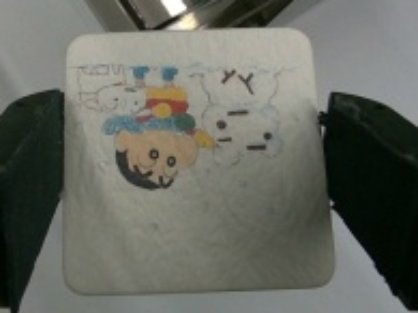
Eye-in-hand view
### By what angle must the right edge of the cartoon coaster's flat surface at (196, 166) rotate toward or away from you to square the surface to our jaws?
Turn it 1° away from me

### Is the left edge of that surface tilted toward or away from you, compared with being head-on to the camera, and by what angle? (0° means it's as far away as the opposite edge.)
5° toward

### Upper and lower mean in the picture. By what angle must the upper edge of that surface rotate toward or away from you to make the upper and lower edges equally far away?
Turn it 2° toward me

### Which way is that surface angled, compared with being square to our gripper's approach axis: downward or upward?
Up

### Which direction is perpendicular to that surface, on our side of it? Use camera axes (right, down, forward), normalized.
[0.11, -0.05, -0.99]

